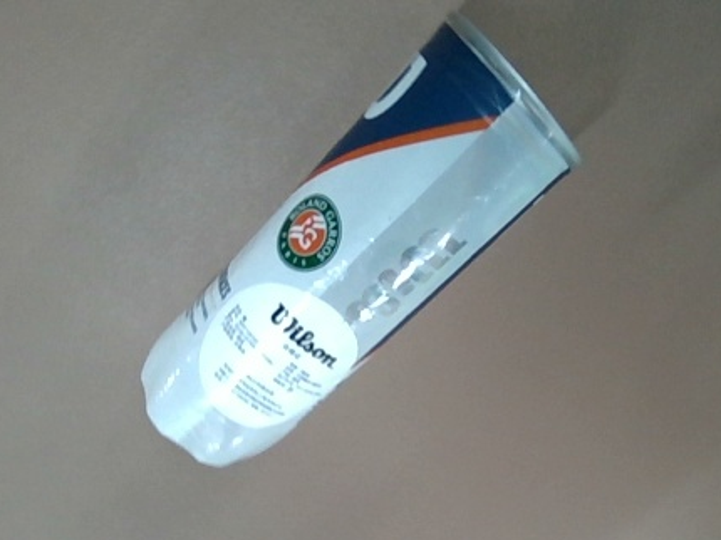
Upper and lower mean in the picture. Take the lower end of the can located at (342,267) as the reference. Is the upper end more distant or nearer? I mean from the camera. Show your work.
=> Ends: upper (522,78); lower (175,444)
Axis, lower to upper (right, down, forward): [0.68, -0.69, -0.26]
Result: Nearer
